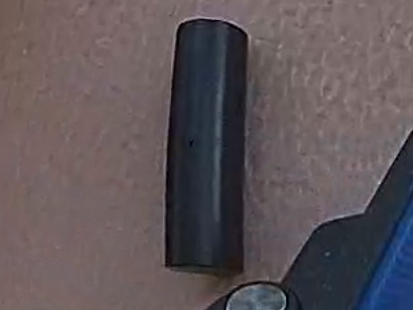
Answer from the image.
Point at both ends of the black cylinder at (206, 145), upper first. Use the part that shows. (213, 19) and (206, 272)
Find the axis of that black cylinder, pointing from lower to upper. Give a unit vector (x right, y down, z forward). x=0.05, y=-0.97, z=0.23
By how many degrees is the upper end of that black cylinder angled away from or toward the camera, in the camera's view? 14 degrees away from the camera.
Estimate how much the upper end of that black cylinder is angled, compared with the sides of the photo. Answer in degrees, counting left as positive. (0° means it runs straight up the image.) -2
